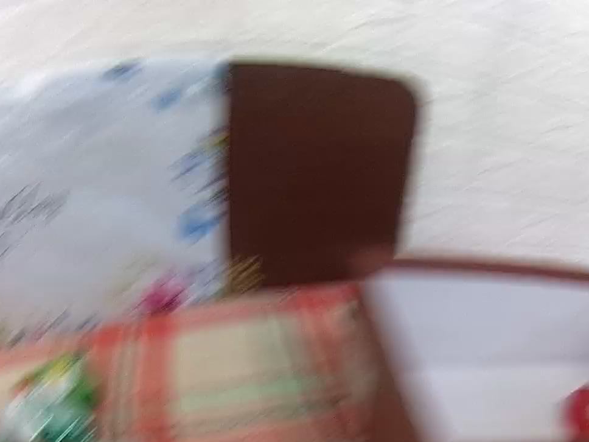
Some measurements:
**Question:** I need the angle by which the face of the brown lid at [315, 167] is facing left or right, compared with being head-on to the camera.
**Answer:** 17° right

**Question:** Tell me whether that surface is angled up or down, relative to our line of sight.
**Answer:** Down

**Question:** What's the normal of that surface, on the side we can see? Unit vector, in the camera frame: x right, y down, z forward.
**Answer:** [0.26, 0.26, -0.93]

